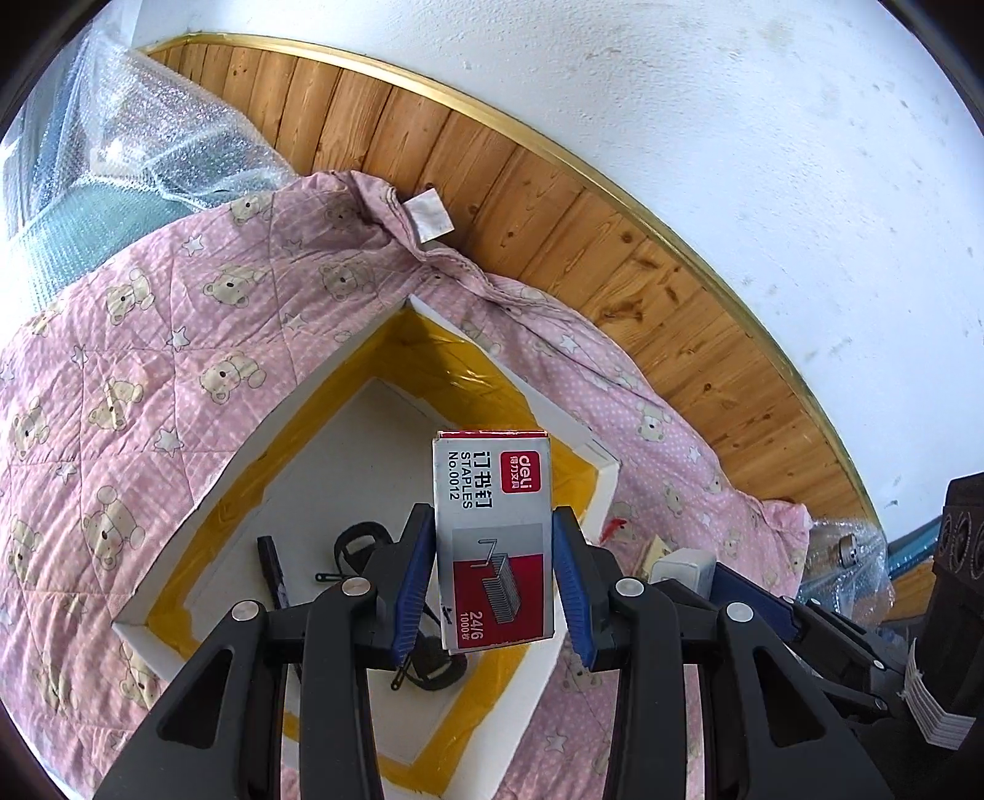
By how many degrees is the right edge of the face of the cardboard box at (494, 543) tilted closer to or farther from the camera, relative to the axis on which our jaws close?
farther from the camera by 12°
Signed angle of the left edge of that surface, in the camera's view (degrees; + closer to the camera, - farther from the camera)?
14
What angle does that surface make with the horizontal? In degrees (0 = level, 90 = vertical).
21°
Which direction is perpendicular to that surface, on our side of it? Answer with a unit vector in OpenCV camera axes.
(0.23, -0.23, -0.95)
